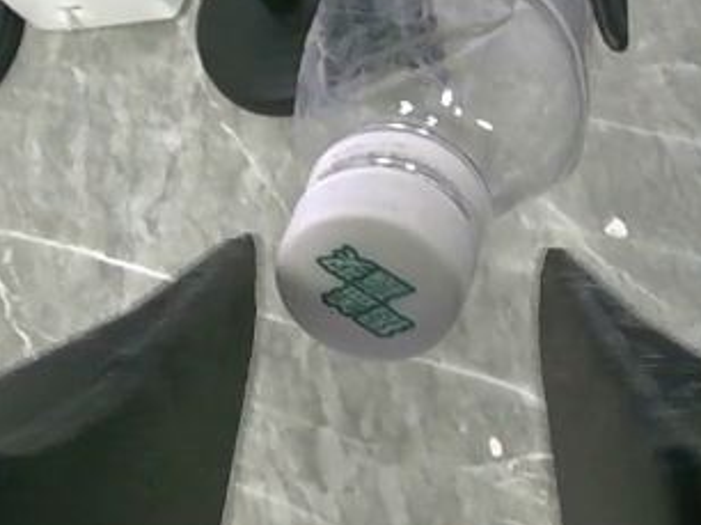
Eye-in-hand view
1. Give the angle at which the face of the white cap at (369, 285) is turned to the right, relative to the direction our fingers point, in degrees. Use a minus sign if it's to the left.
-11
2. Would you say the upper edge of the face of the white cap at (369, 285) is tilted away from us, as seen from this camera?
No
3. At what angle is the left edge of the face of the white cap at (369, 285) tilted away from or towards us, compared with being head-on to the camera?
18 degrees away
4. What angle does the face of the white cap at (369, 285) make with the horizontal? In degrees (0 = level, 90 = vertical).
49 degrees
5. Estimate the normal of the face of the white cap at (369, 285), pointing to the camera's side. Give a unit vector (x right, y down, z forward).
(-0.27, 0.57, -0.78)
